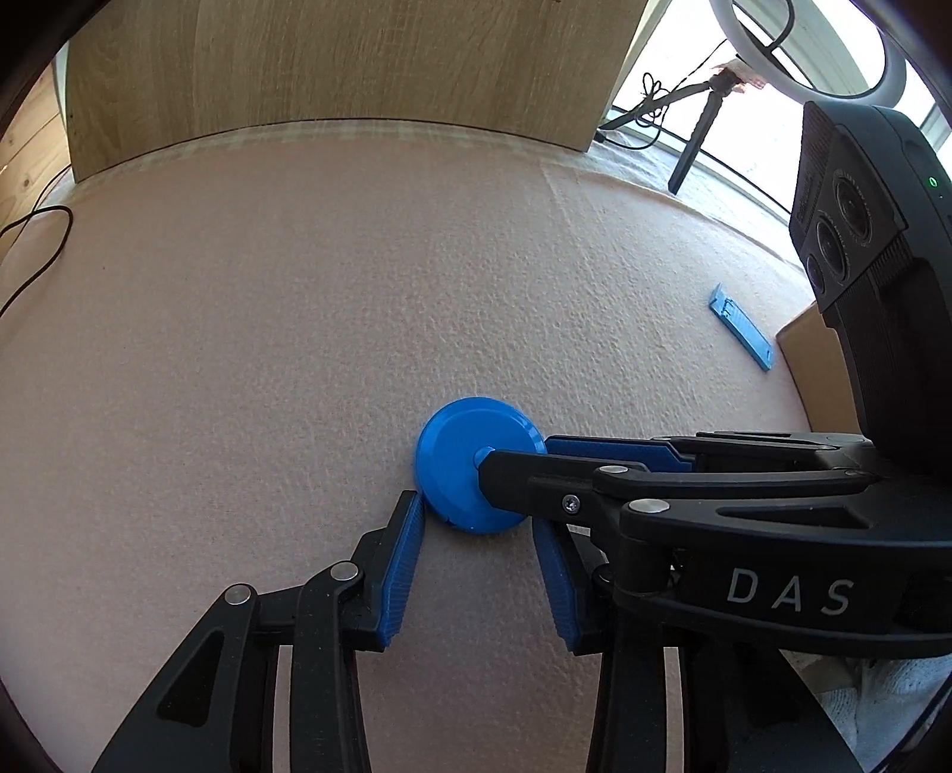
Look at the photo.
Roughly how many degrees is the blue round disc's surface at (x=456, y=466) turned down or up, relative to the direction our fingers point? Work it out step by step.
Normal (right, down, forward): [0.25, -0.40, -0.88]
Fingers: [0.00, -0.21, 0.98]
Result: up by 37°
